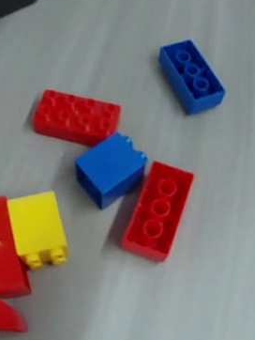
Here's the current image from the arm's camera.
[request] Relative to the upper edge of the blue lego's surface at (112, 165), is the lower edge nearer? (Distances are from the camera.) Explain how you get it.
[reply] Normal (right, down, forward): (0.07, -0.42, -0.91)
Result: yes
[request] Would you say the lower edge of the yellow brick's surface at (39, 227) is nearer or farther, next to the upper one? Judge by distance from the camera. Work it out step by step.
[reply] Normal (right, down, forward): (0.07, -0.42, -0.91)
Result: nearer
